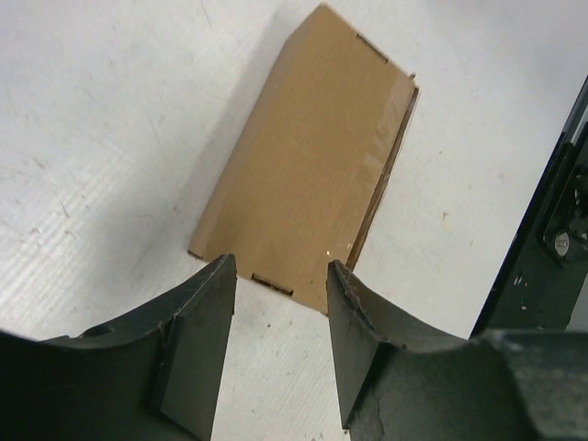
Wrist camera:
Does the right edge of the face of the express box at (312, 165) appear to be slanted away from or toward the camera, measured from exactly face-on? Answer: away
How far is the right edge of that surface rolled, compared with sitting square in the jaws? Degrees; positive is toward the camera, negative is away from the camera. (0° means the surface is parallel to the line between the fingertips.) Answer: -25
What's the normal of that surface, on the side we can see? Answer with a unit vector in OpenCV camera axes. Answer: [0.41, -0.02, -0.91]
